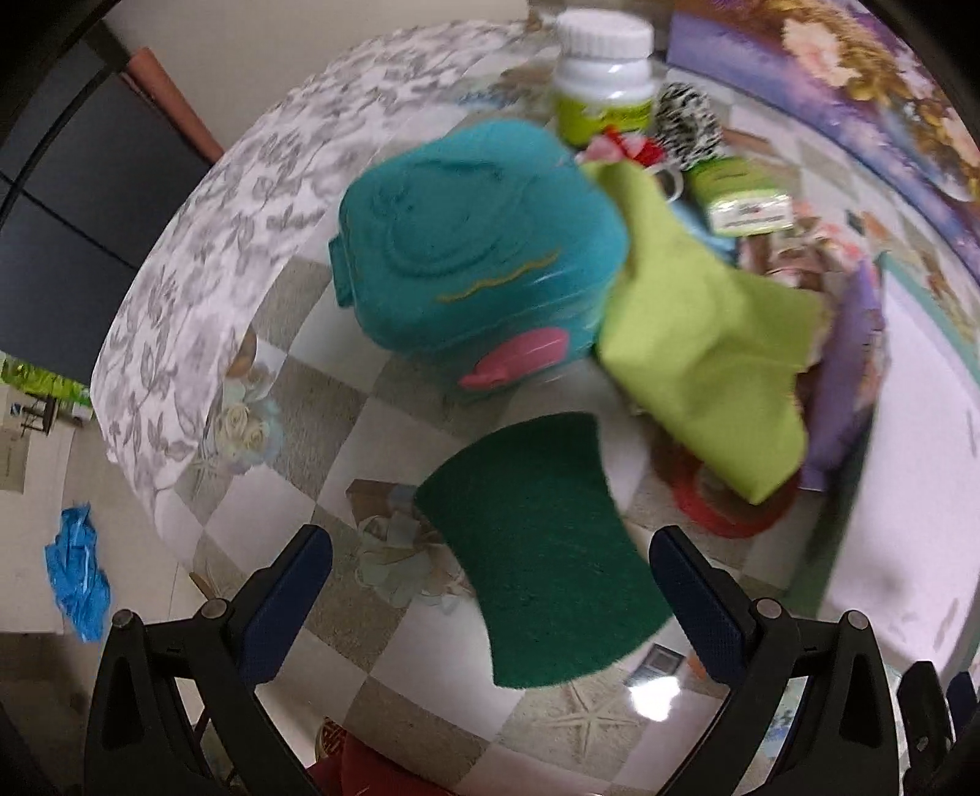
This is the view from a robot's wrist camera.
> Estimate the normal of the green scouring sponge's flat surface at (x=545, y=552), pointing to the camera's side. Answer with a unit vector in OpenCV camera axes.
[-0.14, -0.29, -0.95]
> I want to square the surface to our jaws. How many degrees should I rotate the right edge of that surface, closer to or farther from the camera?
Turn it farther from the camera by 9 degrees
